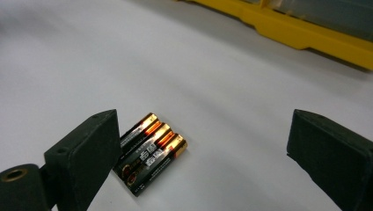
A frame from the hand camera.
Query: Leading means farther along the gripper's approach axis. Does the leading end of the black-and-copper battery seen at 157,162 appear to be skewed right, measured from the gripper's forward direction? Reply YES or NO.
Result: YES
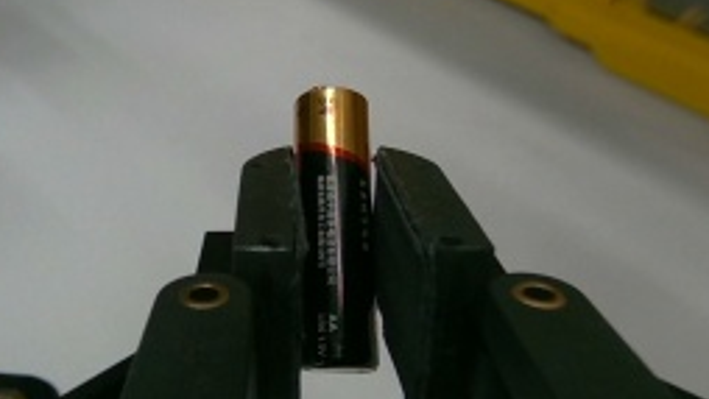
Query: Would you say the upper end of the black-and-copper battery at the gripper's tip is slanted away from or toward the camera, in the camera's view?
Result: Away.
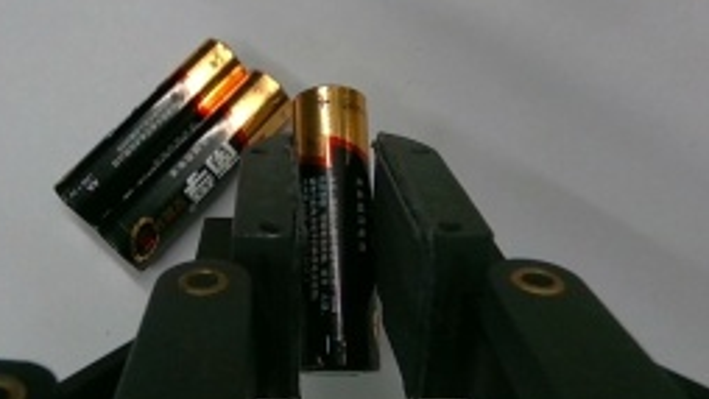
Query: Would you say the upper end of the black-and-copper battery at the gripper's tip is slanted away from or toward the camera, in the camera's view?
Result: Away.
